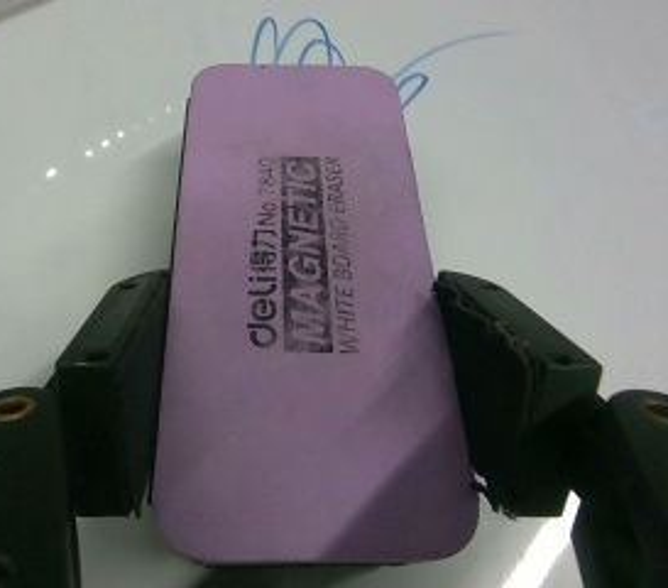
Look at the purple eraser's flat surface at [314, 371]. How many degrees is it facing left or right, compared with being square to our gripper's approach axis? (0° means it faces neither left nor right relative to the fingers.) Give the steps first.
Normal (right, down, forward): [0.18, -0.44, -0.88]
Fingers: [-0.14, -0.30, 0.94]
Result: Right by 3 deg
